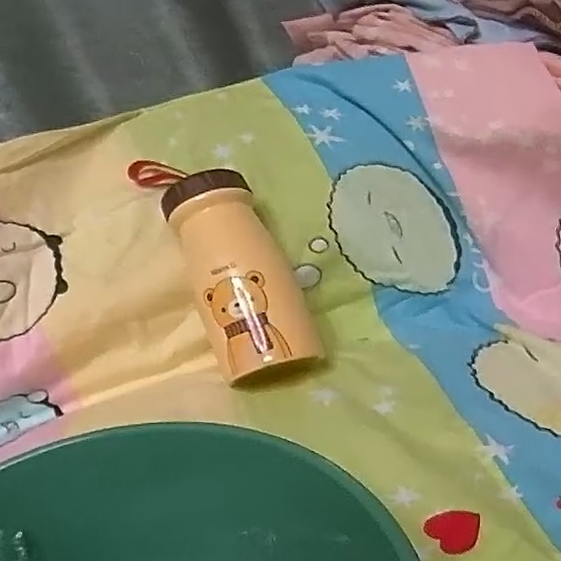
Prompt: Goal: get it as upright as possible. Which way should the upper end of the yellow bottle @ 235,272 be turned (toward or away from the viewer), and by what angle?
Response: Turn it toward the viewer by 39 degrees.

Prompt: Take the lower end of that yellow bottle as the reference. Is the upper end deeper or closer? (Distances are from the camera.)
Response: Deeper.

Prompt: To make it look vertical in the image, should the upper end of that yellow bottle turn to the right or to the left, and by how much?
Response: Turn it to the right by 21 degrees.

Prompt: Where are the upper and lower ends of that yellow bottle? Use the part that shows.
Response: 194,173 and 271,374

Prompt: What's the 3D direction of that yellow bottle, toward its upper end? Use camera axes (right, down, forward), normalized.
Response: x=-0.30, y=-0.88, z=0.37

